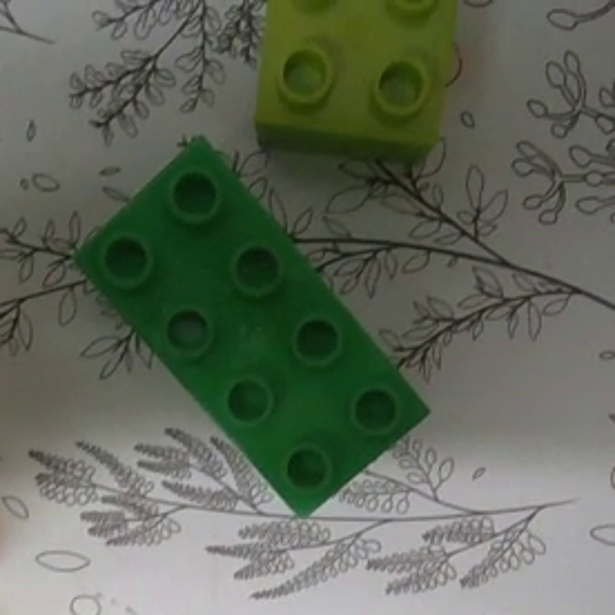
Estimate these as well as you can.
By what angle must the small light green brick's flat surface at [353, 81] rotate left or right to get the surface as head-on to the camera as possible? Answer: turn it left by 3 degrees
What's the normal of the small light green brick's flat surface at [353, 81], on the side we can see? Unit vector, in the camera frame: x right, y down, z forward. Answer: (0.01, -0.01, -1.00)
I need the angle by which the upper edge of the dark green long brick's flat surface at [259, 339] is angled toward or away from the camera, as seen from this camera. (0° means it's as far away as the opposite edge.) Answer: away from the camera by 1 degree
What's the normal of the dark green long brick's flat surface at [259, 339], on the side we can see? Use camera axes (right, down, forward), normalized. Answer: (0.04, -0.05, -1.00)
